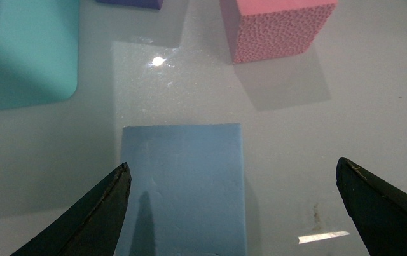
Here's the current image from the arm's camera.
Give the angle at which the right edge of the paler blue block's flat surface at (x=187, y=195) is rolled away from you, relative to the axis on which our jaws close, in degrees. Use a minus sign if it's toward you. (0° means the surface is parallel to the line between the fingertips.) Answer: -3
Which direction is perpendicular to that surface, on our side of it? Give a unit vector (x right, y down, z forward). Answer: [-0.03, -0.23, -0.97]
